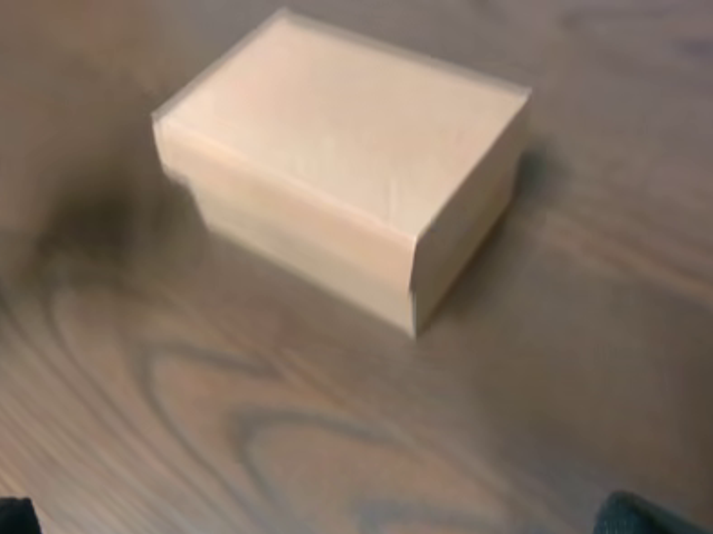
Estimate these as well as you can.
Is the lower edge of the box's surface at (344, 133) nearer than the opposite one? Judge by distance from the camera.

Yes

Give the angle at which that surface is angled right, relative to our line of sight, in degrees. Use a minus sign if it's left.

-7

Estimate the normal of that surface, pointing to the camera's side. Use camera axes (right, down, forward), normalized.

(-0.06, -0.60, -0.80)

